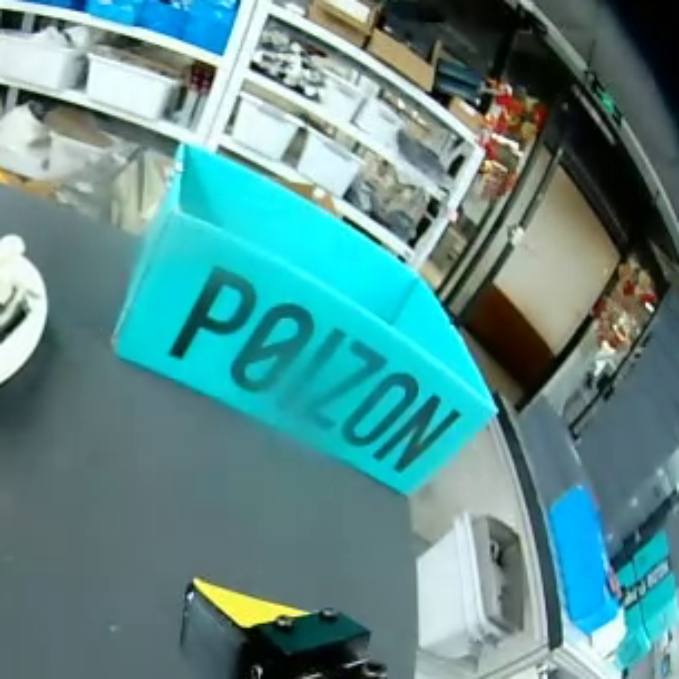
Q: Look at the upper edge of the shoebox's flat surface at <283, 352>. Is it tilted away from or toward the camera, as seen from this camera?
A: toward the camera
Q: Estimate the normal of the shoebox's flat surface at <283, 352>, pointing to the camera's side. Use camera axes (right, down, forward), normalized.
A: [0.17, 0.54, -0.82]
